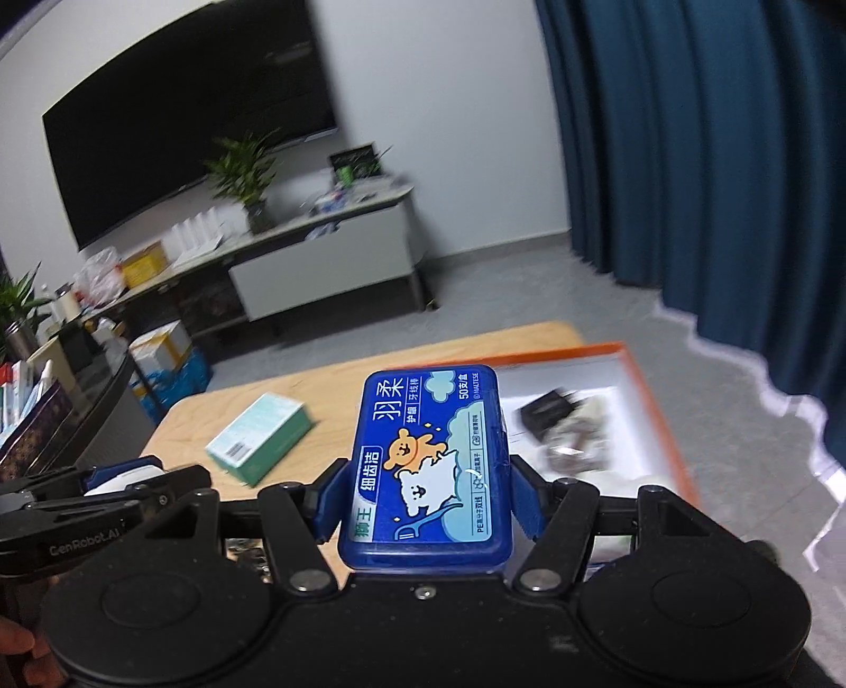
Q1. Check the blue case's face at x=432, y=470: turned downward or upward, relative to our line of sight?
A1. Up

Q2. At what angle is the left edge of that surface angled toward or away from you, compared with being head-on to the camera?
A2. 5 deg away

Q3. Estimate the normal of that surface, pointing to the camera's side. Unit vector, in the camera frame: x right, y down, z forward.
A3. [-0.09, -0.76, -0.65]

